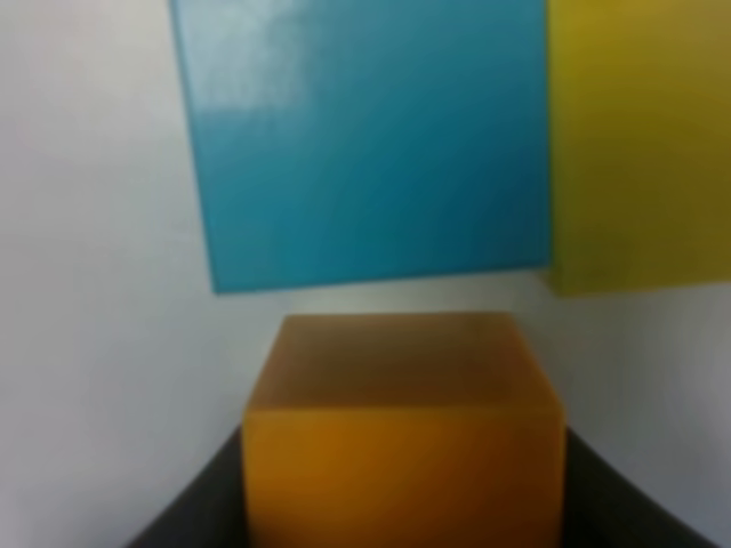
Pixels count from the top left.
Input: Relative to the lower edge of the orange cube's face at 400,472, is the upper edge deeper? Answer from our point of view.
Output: Nope.
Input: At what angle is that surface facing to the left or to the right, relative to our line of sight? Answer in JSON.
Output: {"direction": "right", "degrees": 3}
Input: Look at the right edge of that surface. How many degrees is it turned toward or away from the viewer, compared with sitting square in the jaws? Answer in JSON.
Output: {"direction": "toward", "degrees": 2}
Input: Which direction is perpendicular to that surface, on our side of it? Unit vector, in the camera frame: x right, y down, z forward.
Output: (0.00, 0.19, -0.98)
